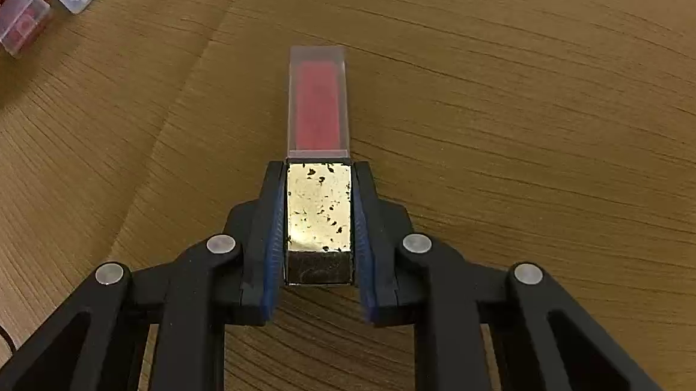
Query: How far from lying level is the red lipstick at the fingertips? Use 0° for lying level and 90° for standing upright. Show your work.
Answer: Ends: upper (319, 46); lower (315, 284)
Axis, lower to upper (right, down, forward): [-0.02, -0.96, 0.30]
Up: [-0.15, -0.22, -0.96]
Result: 4 degrees
